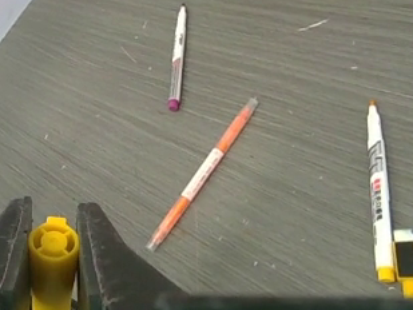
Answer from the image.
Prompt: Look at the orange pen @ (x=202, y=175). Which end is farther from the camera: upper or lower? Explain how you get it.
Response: Ends: upper (x=256, y=98); lower (x=149, y=250)
Axis, lower to upper (right, down, forward): x=0.55, y=-0.81, z=0.20
Result: The upper end

